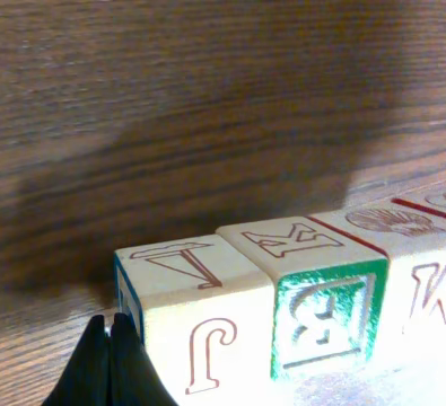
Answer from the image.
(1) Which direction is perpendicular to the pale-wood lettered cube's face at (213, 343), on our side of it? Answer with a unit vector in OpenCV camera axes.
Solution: x=0.45, y=0.29, z=-0.85
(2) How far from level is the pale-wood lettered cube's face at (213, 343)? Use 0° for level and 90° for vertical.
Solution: 13 degrees
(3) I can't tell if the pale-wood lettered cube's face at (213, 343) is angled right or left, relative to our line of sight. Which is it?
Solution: right
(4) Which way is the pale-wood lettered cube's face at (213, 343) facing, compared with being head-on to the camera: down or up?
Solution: down
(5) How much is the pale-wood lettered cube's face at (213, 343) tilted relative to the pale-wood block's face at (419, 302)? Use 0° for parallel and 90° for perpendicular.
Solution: 3 degrees
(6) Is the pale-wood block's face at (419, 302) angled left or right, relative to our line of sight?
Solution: right
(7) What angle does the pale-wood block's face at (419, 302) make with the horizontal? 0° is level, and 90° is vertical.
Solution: 10 degrees
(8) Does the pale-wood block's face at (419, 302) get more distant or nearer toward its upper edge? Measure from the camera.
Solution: nearer
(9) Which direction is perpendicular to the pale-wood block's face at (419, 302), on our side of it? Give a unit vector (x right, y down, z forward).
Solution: x=0.49, y=0.30, z=-0.82
